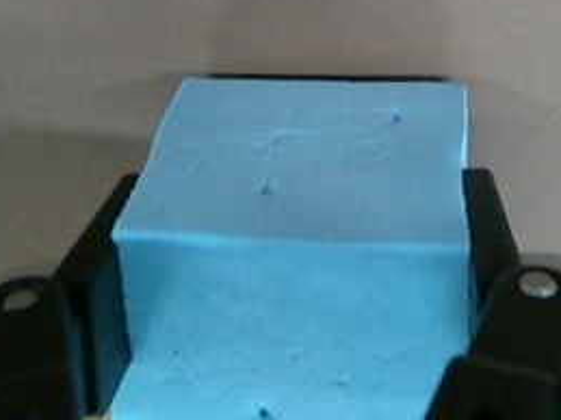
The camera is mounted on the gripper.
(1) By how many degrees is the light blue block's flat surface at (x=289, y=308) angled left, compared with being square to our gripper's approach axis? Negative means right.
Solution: 2
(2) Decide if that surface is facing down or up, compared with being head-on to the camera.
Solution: Down
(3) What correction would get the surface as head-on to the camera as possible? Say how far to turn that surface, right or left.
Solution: Turn it right by 7 deg
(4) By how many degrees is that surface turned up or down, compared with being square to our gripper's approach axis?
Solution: Down by 6 deg
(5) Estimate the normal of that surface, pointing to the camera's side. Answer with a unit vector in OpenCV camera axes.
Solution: [-0.11, 0.54, -0.83]
